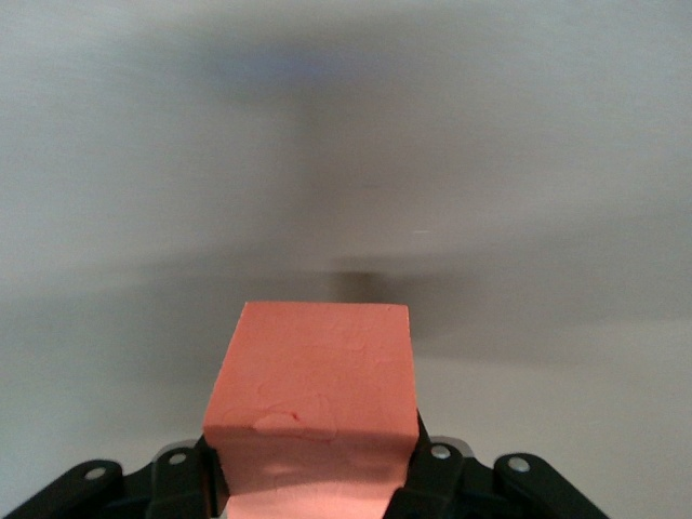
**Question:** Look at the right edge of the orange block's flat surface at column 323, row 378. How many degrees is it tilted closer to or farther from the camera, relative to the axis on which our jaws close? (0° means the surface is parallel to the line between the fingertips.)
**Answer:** 2 deg farther

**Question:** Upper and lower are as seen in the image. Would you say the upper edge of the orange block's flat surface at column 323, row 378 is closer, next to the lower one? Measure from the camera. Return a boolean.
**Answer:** False

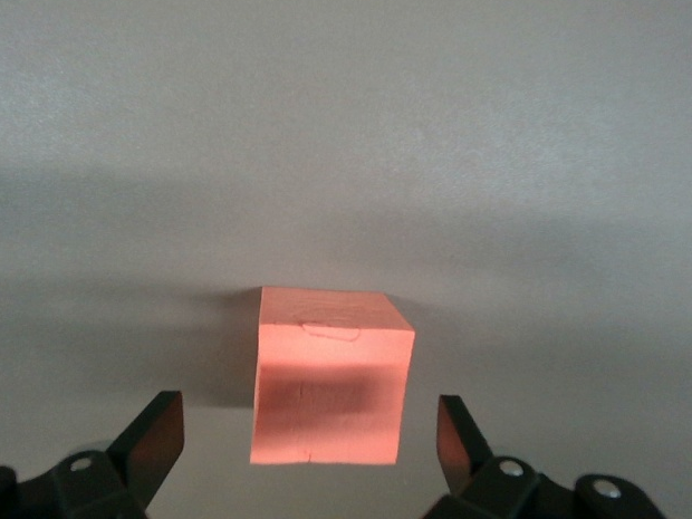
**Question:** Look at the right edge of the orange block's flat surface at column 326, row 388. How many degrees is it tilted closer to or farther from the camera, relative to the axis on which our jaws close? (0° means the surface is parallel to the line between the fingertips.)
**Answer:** 6 deg farther

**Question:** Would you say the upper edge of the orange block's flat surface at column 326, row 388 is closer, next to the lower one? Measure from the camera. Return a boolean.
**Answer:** True

